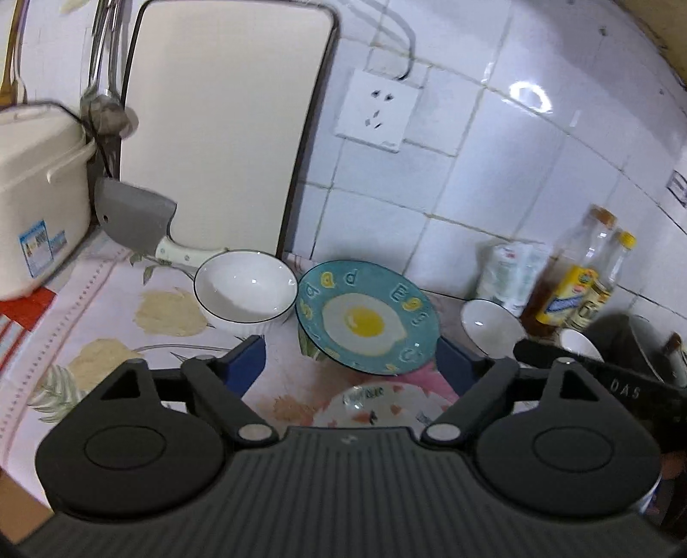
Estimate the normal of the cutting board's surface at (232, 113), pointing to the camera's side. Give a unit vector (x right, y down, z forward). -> (-0.01, 0.52, -0.85)
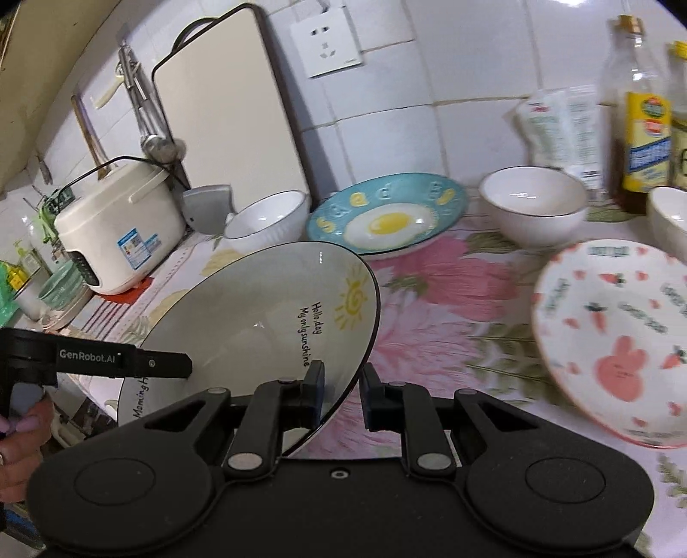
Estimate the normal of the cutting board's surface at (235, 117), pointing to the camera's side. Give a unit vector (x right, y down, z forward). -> (-0.39, 0.55, -0.74)
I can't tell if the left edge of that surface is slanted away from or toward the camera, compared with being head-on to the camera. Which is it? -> away
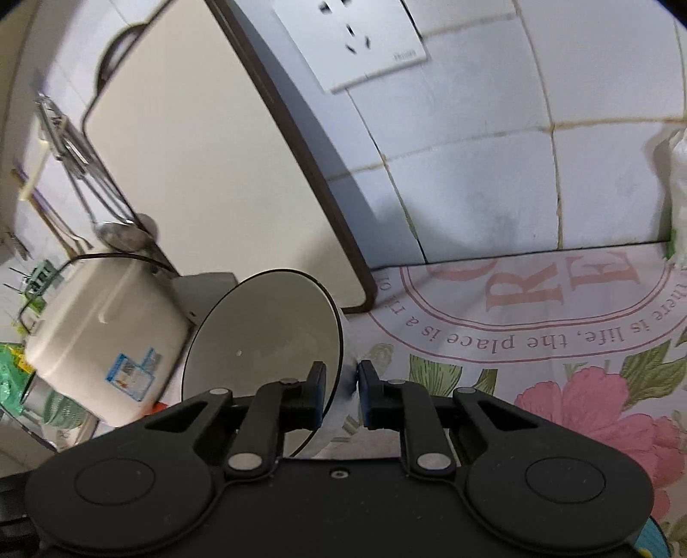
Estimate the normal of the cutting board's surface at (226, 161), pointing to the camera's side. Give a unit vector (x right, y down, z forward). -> (-0.32, 0.65, -0.69)
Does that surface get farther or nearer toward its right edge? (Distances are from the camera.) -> nearer
